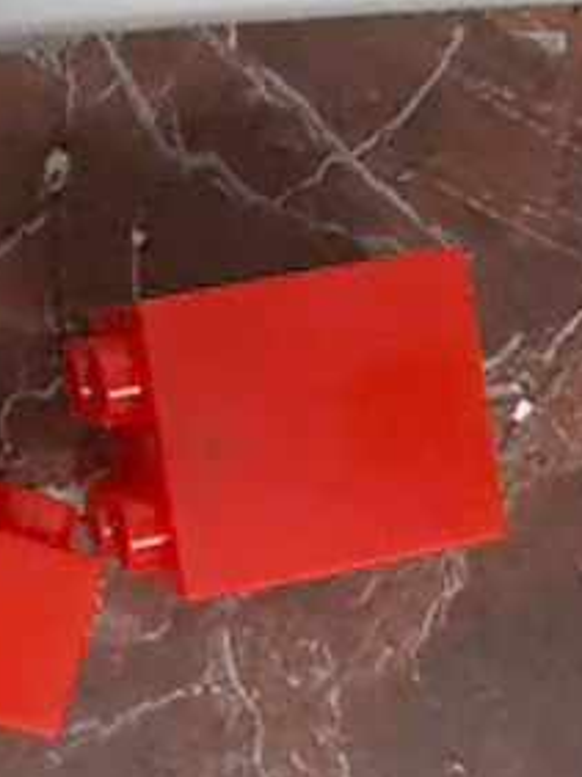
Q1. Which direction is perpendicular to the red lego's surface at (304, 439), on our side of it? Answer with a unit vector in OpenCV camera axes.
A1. x=0.29, y=0.01, z=-0.96

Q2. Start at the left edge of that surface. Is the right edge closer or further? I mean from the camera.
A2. Further

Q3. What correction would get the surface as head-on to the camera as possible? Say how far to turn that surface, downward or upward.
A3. Turn it up by 2 degrees

